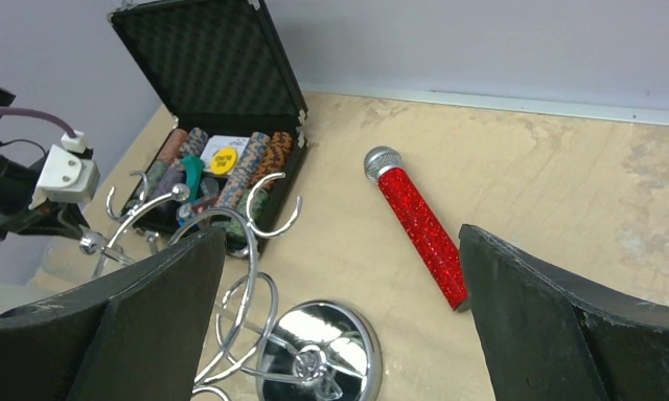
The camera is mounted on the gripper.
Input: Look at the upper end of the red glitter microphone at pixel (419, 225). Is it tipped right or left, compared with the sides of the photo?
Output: left
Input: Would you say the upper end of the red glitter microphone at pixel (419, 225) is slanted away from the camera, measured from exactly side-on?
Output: yes
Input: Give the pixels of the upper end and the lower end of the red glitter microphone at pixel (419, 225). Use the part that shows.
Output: (372, 148) and (469, 307)
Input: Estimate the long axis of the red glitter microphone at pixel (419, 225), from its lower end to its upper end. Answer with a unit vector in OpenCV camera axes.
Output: x=-0.35, y=-0.73, z=0.59
